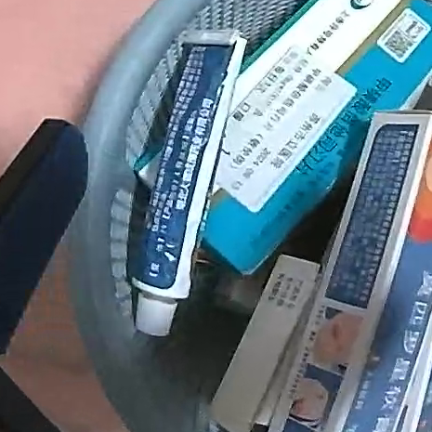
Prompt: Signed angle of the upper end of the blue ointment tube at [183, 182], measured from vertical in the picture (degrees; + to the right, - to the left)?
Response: 13

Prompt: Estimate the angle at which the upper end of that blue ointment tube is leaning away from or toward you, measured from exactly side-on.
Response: 0 degrees.

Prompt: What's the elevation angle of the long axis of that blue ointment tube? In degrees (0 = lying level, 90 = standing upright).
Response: 8 degrees.

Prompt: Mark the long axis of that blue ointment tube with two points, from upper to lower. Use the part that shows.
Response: [220, 28] and [150, 334]

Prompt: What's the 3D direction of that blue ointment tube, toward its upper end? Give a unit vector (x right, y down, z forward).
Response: (0.22, -0.97, -0.05)

